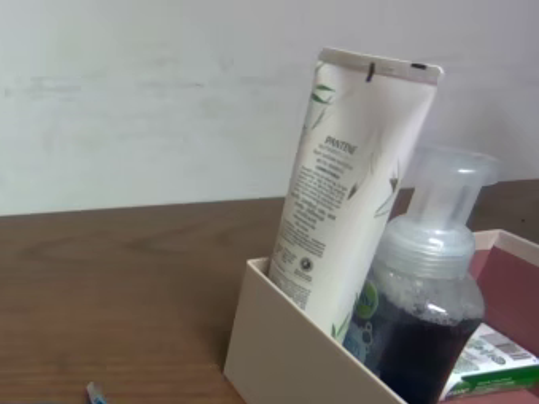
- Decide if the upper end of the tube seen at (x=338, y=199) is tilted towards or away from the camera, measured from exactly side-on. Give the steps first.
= Ends: upper (x=379, y=48); lower (x=302, y=332)
Axis, lower to upper (right, down, forward): x=0.16, y=-0.96, z=-0.24
Result: Towards the camera.
